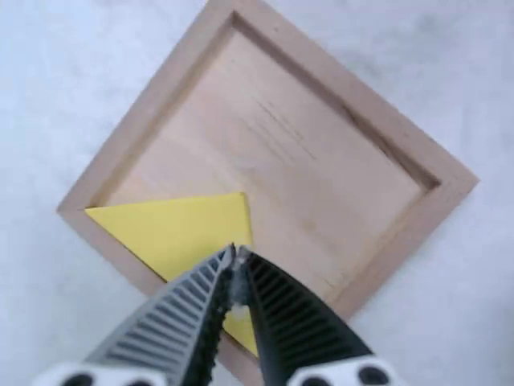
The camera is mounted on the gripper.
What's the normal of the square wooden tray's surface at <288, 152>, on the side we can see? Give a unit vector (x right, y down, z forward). (-0.07, 0.14, -0.99)
